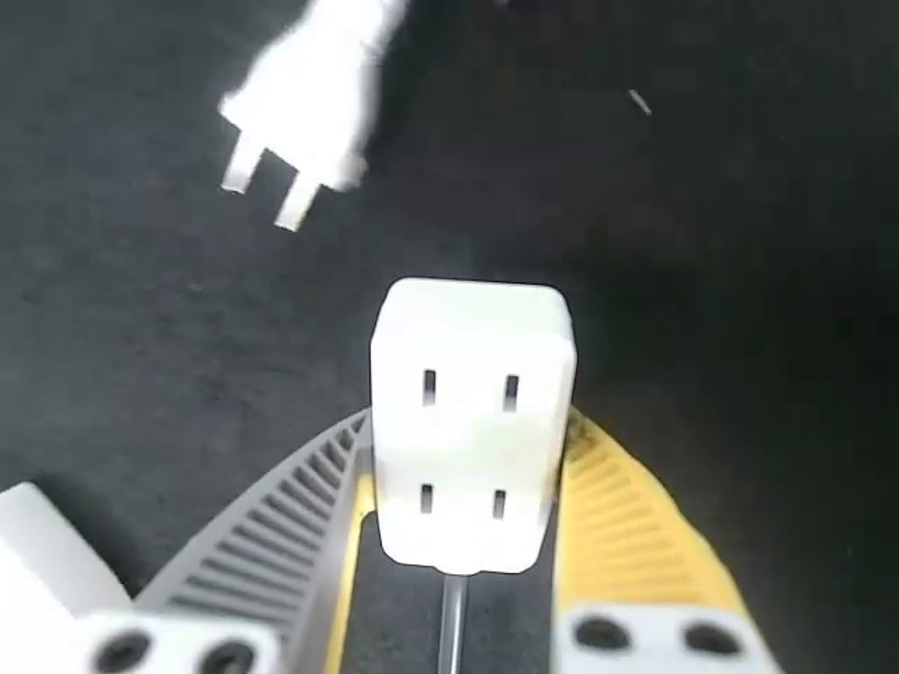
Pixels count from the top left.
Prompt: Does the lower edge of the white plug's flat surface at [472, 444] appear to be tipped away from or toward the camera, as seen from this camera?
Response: away

